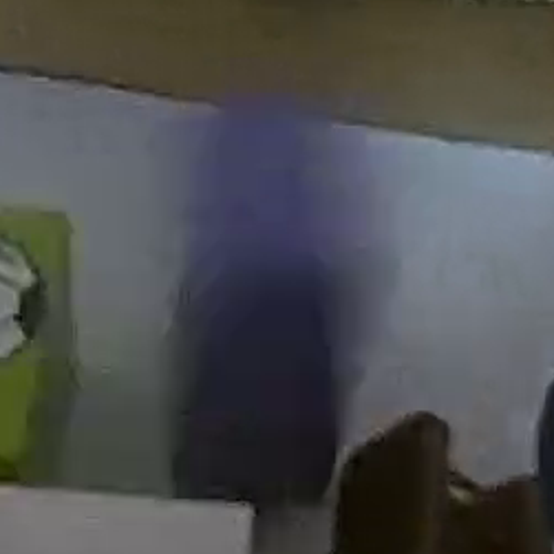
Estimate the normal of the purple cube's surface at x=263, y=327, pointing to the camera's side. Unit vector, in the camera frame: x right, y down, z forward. (0.10, -0.59, -0.80)
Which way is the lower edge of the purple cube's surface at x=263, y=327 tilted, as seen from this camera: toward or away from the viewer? toward the viewer
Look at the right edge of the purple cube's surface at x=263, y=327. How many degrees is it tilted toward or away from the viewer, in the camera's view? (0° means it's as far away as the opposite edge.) 6° away from the viewer
